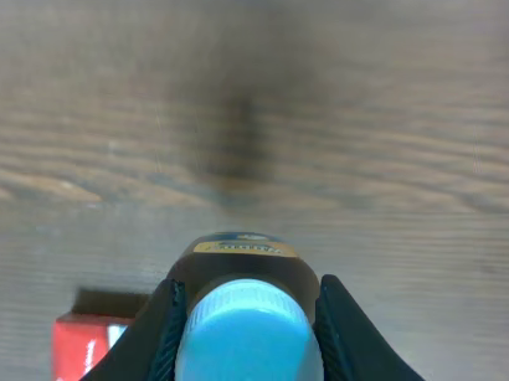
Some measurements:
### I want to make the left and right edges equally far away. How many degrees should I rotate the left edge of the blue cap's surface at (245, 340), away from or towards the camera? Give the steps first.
Normal (right, down, forward): x=0.13, y=-0.03, z=-0.99
Result: turn it 6 deg away from the camera

